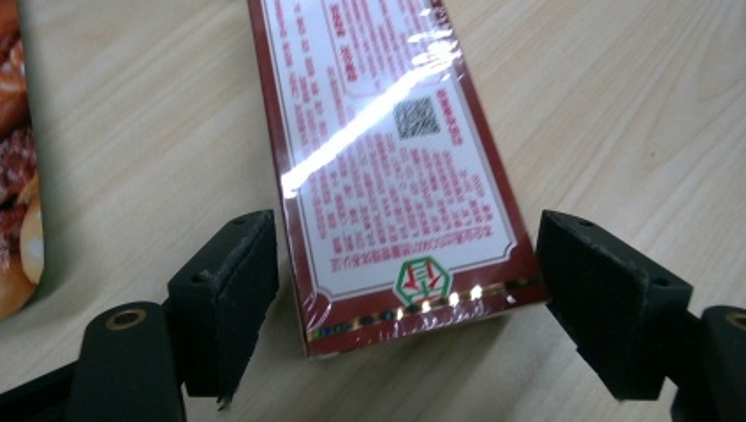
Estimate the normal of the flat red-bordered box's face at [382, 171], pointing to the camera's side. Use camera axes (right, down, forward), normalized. (0.05, -0.29, -0.96)
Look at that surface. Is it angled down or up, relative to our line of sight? up
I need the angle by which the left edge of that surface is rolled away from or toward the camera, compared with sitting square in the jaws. toward by 3°
